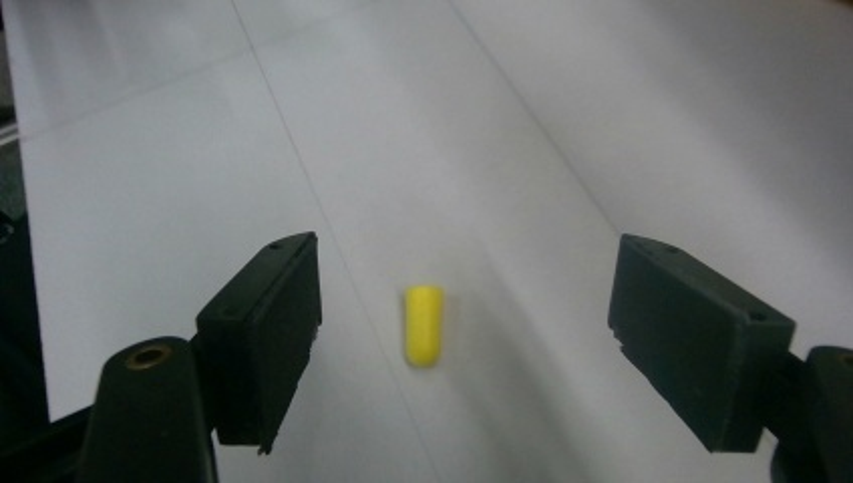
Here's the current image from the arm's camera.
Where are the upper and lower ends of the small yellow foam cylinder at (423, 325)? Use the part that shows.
(424, 286) and (422, 365)

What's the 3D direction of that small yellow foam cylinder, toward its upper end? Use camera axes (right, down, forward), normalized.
x=0.03, y=-0.97, z=0.25

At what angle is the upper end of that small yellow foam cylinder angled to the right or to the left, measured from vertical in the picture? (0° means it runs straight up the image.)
to the right by 2 deg

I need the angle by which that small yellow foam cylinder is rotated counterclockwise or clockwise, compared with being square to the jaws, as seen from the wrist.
clockwise by 2 deg

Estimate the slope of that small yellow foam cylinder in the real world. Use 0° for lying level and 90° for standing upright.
7 deg

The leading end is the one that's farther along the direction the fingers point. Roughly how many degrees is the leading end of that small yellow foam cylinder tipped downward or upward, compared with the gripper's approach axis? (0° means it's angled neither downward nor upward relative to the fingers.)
upward by 57 deg

